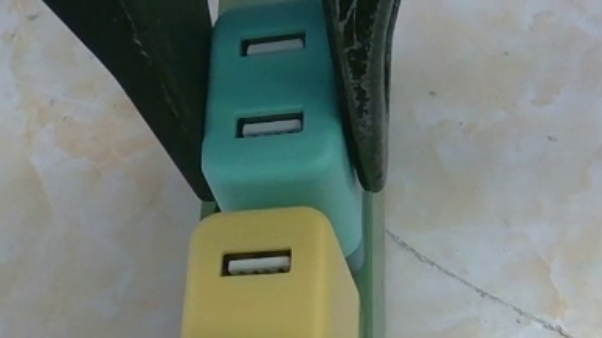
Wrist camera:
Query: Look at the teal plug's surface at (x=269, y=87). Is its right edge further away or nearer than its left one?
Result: nearer
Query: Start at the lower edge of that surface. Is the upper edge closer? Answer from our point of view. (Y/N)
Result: N
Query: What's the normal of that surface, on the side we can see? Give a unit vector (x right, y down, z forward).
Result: x=-0.15, y=-0.53, z=-0.83
